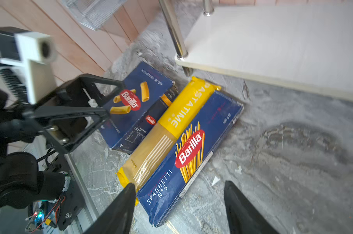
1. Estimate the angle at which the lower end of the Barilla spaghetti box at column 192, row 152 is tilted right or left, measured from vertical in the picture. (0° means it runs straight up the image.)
37° left.
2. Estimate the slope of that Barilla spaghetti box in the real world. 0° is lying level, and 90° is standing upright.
0°.
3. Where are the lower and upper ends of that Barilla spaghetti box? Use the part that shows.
column 144, row 216 and column 232, row 97
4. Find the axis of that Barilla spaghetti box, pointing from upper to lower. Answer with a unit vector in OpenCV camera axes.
(-0.64, 0.75, -0.13)
